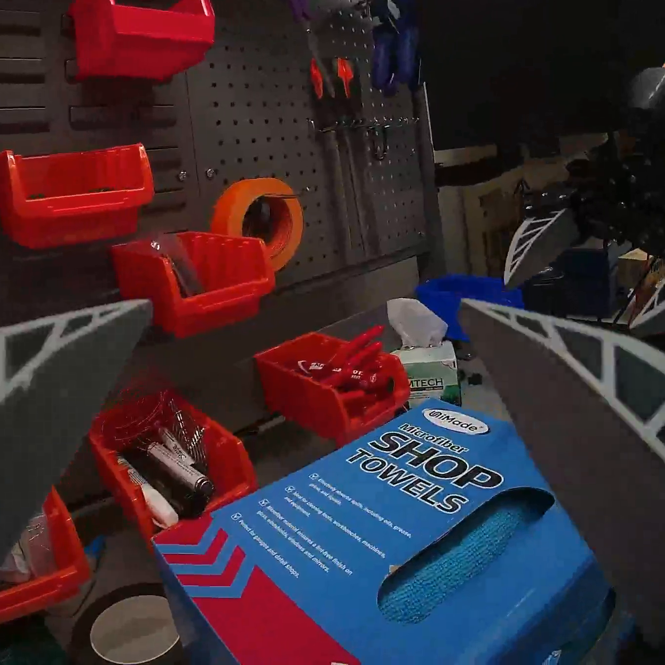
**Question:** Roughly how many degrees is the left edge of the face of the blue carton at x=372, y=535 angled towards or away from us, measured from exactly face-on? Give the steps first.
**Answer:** Normal (right, down, forward): x=-0.12, y=-0.95, z=-0.30
Result: away by 8°

